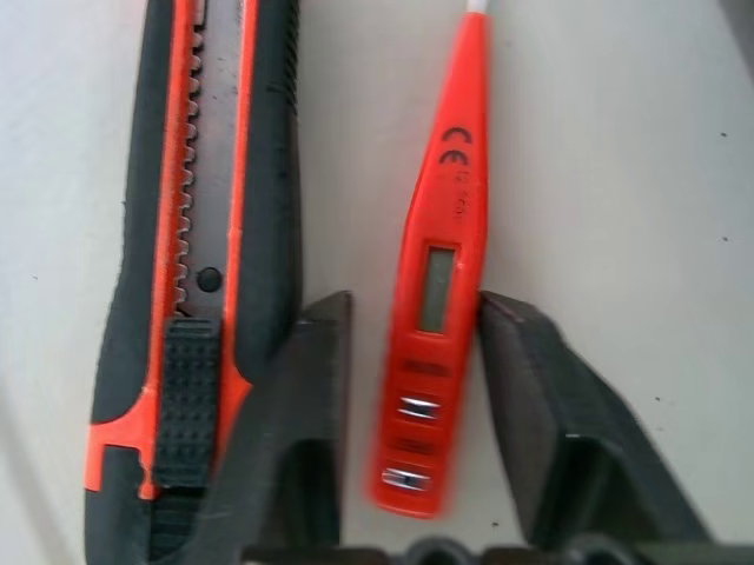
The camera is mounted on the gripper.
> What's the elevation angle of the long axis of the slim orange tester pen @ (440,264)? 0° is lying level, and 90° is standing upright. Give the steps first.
Ends: upper (479,0); lower (402,514)
Axis, lower to upper (right, down, forward): [0.15, -0.99, -0.01]
Up: [0.01, -0.01, -1.00]
Result: 1 degree
